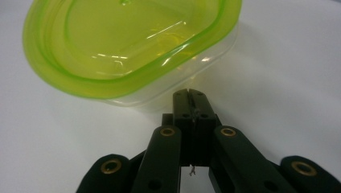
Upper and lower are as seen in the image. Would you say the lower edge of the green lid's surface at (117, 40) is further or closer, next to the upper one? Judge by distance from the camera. closer
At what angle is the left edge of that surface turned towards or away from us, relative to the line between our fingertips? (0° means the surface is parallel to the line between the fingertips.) away from us by 11 degrees
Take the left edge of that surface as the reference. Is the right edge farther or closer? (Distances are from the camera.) closer
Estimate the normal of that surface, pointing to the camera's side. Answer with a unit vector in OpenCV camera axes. (-0.17, -0.41, -0.89)
